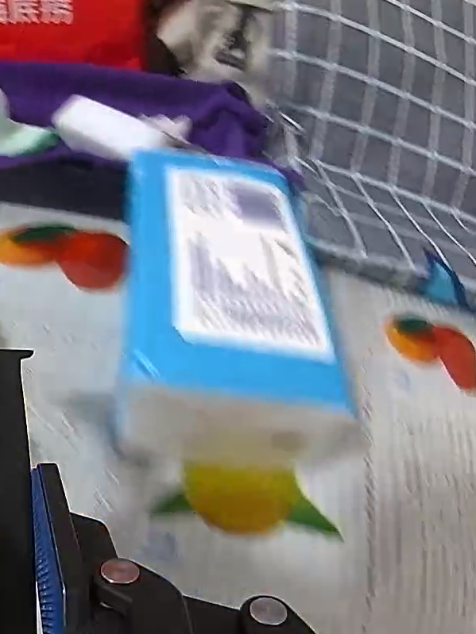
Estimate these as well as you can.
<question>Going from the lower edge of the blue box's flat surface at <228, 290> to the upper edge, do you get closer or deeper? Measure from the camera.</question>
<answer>deeper</answer>
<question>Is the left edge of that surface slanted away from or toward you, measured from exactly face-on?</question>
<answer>toward</answer>
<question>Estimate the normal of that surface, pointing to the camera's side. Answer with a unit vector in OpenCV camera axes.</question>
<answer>x=0.28, y=-0.66, z=-0.70</answer>
